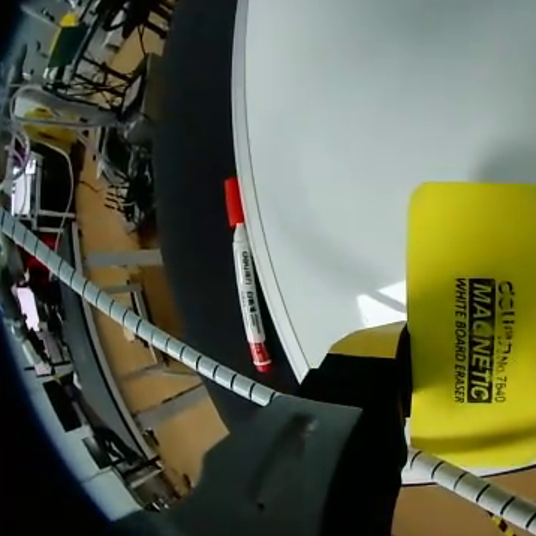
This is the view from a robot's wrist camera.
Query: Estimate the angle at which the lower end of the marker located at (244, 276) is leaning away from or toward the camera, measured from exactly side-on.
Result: 4° away from the camera
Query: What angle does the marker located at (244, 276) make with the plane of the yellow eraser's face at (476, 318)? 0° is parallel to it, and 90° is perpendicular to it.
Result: 5°
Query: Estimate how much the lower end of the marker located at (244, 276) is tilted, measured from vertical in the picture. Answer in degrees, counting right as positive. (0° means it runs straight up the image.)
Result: 9
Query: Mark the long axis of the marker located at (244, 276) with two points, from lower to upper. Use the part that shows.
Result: (266, 371) and (236, 178)
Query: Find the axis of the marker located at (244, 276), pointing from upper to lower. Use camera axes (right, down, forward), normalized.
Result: (0.12, 0.99, 0.05)
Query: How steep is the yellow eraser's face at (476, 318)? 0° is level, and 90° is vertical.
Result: 7°
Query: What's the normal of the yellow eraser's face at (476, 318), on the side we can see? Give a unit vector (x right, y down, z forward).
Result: (-0.61, 0.03, -0.79)
